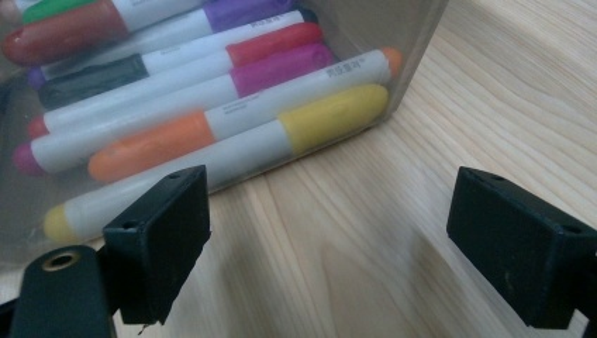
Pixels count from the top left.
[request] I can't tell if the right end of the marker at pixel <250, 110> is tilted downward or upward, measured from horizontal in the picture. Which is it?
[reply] Upward.
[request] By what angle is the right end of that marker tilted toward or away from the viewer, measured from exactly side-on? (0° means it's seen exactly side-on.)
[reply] Away from the viewer by 2 deg.
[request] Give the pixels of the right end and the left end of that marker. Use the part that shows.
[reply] <399, 54> and <89, 172>
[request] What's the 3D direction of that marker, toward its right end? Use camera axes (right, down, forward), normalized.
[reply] [0.92, -0.38, 0.10]
